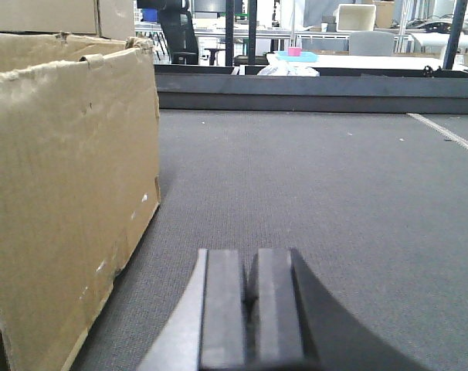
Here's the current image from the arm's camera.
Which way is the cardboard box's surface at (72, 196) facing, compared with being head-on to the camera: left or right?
Right.

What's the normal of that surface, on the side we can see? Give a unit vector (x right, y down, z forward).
x=1.00, y=0.06, z=-0.06

